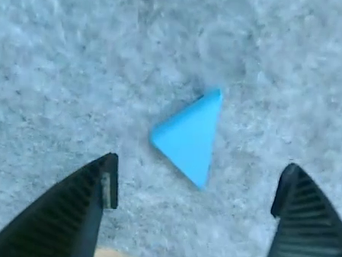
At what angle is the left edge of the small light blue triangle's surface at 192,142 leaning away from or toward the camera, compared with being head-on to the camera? Toward by 4 degrees.
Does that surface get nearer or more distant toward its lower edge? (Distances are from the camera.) More distant.
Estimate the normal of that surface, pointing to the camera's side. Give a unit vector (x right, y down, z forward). x=0.01, y=0.54, z=-0.84
